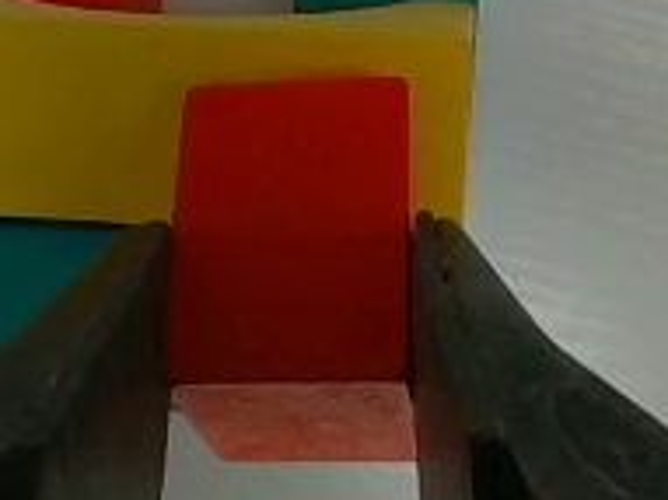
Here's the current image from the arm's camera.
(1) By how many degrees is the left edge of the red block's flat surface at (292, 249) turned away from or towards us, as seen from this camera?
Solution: 6 deg away
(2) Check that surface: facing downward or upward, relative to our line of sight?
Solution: up
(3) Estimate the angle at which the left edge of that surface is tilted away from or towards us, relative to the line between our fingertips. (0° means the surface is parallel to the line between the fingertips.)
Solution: 3 deg away
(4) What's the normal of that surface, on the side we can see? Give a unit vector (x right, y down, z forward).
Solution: x=-0.07, y=-0.42, z=-0.91
